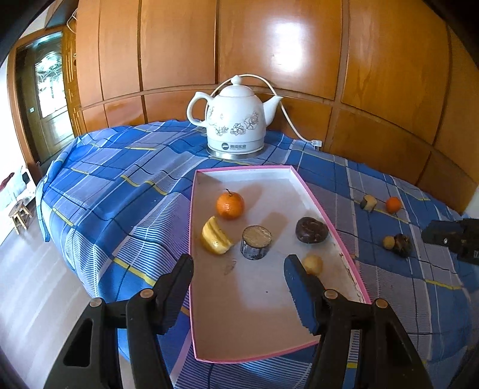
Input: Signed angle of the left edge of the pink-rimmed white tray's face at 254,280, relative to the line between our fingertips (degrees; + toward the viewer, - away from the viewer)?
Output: 1
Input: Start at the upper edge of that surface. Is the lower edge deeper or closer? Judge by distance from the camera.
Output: Closer
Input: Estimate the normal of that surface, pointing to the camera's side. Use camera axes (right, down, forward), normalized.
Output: (0.03, -0.78, -0.62)
